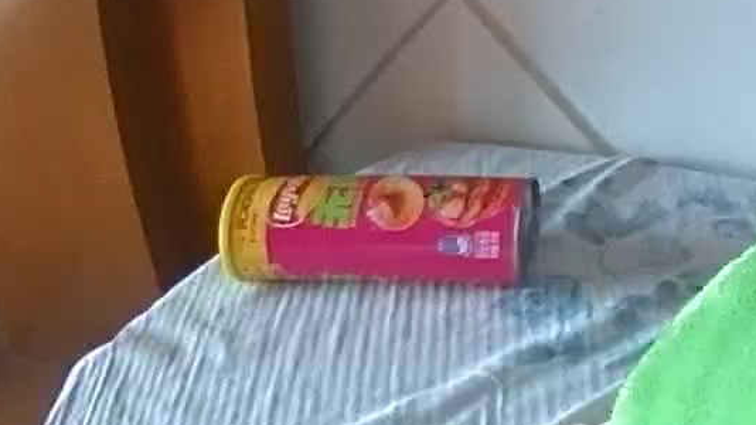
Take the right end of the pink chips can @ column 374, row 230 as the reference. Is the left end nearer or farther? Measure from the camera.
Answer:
farther
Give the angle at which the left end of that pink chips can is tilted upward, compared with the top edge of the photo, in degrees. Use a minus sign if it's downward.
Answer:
2
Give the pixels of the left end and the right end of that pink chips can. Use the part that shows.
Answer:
column 216, row 228 and column 534, row 238
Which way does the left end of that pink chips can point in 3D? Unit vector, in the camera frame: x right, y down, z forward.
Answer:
(-0.93, -0.06, 0.35)
